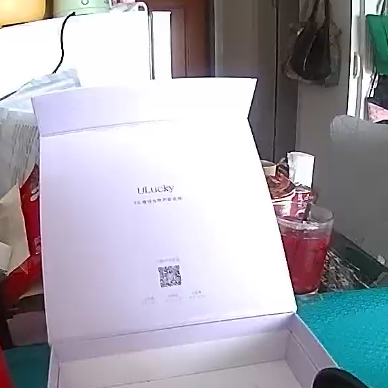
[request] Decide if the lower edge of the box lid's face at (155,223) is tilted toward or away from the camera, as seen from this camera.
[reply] toward the camera
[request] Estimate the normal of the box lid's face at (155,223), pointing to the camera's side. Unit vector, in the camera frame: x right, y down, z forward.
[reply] (0.13, -0.51, -0.85)
